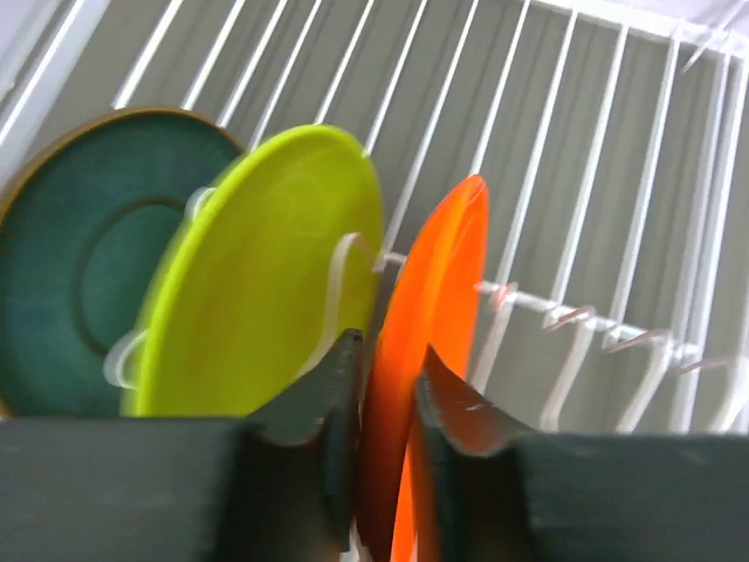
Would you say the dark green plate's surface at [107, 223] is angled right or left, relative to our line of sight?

Right

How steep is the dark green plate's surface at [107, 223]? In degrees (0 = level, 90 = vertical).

65 degrees

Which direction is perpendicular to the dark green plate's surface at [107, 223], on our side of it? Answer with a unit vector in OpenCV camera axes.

x=0.87, y=0.15, z=-0.47

